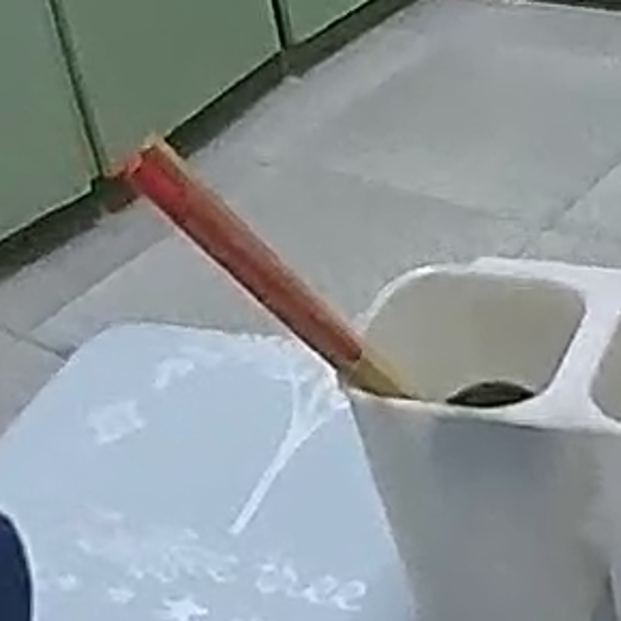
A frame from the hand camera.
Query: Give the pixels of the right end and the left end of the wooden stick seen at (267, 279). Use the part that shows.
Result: (403, 404) and (134, 150)
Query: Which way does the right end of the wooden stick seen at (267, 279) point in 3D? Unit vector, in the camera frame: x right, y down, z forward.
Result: [0.64, 0.60, 0.49]
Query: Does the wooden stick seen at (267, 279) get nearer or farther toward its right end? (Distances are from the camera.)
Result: Farther
